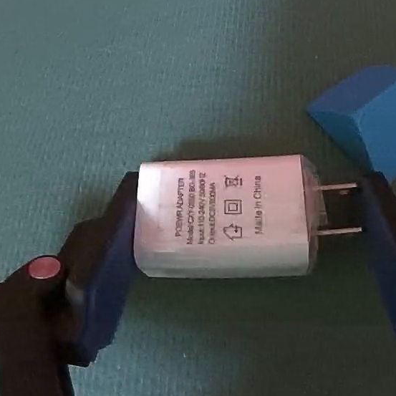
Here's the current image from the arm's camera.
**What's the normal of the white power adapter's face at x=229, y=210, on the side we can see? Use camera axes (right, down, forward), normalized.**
[-0.16, -0.31, -0.94]

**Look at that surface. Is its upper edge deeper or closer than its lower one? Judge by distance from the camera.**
deeper

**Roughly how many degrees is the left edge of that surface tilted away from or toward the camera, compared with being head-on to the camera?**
6 deg away

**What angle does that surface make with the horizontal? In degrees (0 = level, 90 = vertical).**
4 deg

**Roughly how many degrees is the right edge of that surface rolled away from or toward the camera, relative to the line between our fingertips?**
3 deg toward

